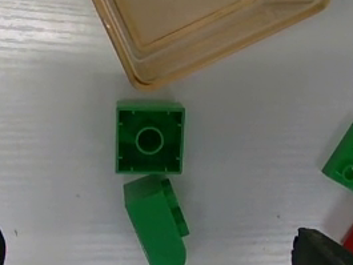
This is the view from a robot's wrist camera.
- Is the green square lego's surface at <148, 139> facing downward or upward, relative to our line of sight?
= Downward
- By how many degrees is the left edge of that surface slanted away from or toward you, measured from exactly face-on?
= 1° toward me
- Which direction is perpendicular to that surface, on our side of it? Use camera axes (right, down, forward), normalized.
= [0.07, 0.20, -0.98]
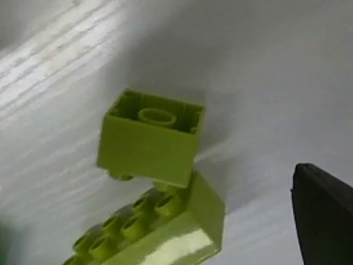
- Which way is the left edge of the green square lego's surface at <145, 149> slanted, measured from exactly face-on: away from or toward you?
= Away from me
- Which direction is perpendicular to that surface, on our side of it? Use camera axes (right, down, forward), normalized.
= [-0.11, 0.30, -0.95]
